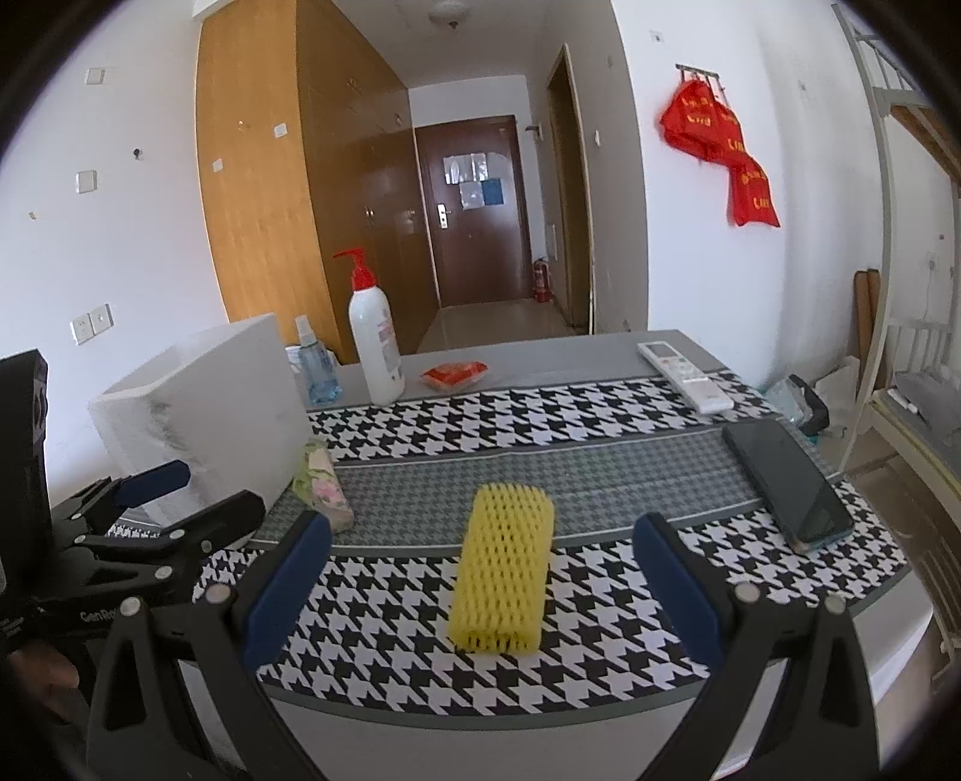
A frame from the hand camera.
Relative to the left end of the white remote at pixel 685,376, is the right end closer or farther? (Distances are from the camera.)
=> Closer.
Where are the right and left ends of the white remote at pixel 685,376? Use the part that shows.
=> 725,417 and 643,337
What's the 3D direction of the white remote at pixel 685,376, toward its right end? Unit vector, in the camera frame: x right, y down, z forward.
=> x=0.01, y=0.46, z=-0.89
